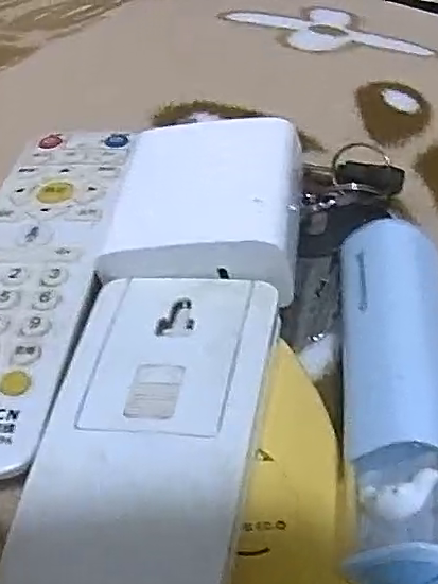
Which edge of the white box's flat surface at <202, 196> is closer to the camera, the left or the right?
right

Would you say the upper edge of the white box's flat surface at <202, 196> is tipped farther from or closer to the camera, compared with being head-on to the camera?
farther

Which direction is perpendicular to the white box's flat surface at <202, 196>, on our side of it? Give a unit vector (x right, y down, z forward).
(-0.17, -0.64, -0.75)

